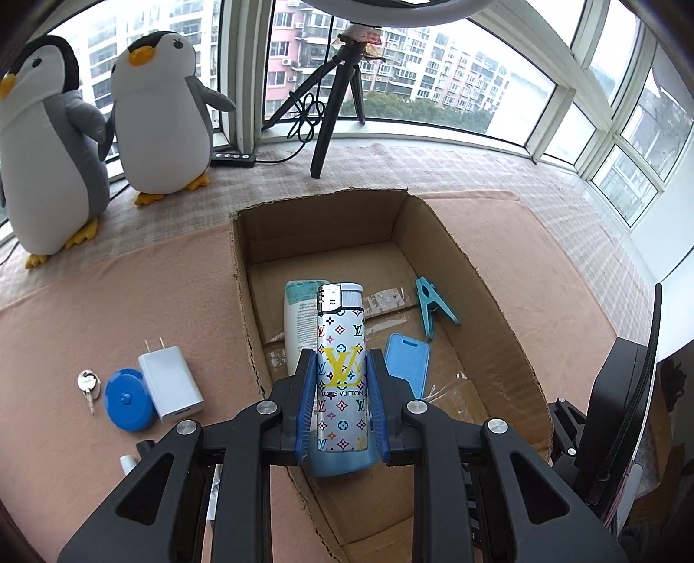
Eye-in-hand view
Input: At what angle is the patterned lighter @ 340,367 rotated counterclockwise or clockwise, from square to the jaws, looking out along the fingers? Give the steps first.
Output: Ends: upper 338,283; lower 344,451
Axis, lower to upper (right, down, forward): (-0.04, -0.92, 0.39)
Fingers: (-0.03, -0.24, 0.97)
Result: 3 degrees counterclockwise
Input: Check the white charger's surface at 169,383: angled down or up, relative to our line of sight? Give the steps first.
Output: Normal (right, down, forward): (0.51, -0.68, -0.53)
Result: Up
